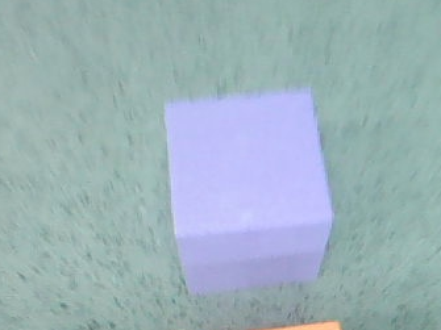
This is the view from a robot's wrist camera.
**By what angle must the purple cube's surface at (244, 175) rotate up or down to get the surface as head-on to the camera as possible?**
Turn it down by 31 degrees.

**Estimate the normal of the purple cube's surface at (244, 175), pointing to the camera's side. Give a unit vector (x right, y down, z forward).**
(-0.04, -0.53, -0.85)

